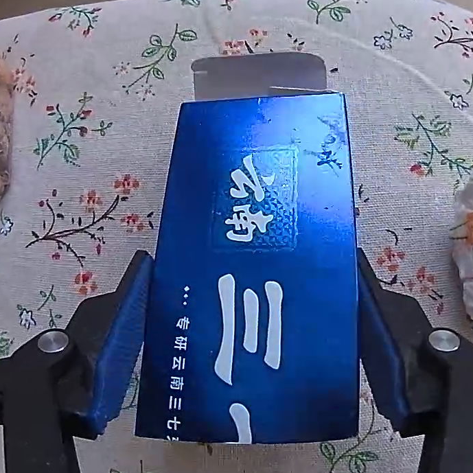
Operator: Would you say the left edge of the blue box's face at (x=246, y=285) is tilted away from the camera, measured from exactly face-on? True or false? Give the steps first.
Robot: Normal (right, down, forward): (-0.16, -0.35, -0.92)
Result: true
